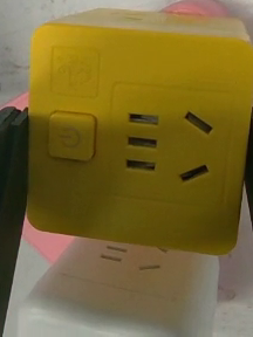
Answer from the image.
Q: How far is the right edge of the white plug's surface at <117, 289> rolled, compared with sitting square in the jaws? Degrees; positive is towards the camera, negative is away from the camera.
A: -1
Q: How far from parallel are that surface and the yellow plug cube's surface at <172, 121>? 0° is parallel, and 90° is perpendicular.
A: 76°
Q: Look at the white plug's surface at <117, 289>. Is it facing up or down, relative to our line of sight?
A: up
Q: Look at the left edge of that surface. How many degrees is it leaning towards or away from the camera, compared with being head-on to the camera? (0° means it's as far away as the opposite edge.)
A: 0°
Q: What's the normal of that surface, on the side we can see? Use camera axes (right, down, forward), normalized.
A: x=0.01, y=-0.86, z=-0.51
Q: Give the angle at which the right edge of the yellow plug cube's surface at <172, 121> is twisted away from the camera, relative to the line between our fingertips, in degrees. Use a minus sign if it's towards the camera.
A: -10
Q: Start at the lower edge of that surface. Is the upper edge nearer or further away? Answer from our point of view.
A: nearer
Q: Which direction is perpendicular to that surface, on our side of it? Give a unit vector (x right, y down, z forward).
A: x=-0.20, y=0.27, z=-0.94
